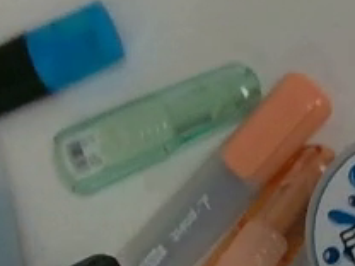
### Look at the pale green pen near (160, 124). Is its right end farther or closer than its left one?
Closer.

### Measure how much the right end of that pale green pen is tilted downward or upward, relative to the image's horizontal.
26° upward.

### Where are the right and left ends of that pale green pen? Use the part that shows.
(257, 78) and (58, 173)

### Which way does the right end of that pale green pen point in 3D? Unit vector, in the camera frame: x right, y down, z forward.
x=0.88, y=-0.44, z=-0.18

